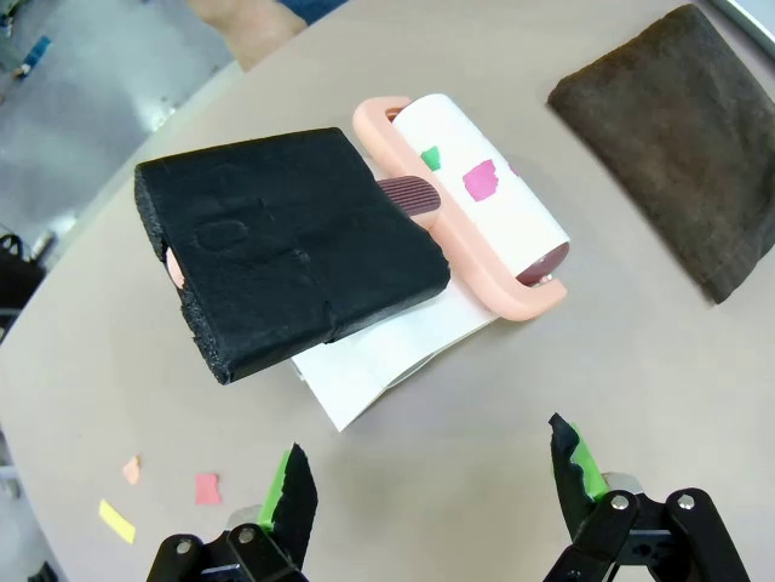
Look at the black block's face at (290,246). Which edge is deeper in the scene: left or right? the right edge
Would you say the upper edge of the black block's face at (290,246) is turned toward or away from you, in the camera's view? away from me
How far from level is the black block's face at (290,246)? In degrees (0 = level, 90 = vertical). 36 degrees
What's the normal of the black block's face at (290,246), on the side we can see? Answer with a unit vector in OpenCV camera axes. (0.35, -0.46, -0.81)
